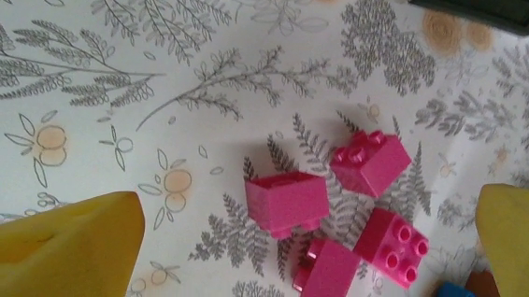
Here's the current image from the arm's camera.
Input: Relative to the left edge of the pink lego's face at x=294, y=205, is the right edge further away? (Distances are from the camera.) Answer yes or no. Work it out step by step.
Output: Normal (right, down, forward): (0.31, 0.13, -0.94)
Result: yes
